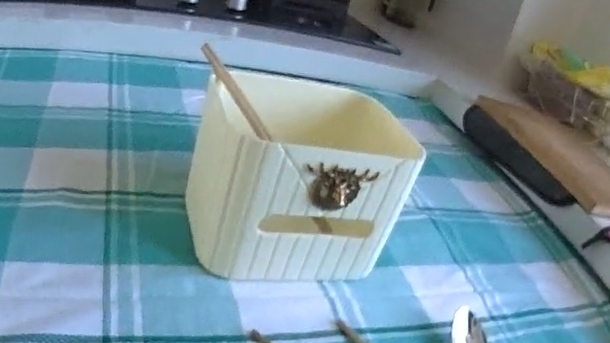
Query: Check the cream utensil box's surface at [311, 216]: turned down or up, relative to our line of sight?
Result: Down.
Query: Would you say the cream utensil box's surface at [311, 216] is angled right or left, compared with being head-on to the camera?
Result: Right.
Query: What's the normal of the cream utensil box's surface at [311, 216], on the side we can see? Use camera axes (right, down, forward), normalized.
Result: x=0.29, y=0.54, z=-0.79
